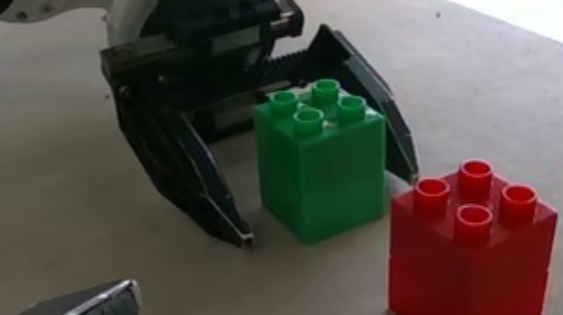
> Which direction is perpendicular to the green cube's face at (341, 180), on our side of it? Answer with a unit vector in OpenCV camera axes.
(0.45, 0.36, -0.82)
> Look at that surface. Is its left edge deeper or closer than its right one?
closer
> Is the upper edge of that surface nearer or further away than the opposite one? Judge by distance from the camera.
nearer
